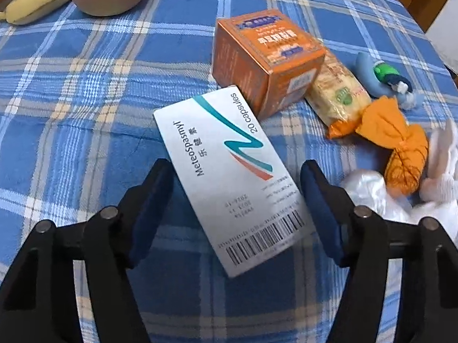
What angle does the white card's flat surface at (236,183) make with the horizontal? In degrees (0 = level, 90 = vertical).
2°.

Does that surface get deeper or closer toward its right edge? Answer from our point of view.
Deeper.

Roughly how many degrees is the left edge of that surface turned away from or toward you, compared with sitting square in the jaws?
Toward by 10°.

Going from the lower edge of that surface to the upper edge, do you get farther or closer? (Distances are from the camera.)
Farther.

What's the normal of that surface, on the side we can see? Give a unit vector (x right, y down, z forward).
(0.15, -0.33, -0.93)

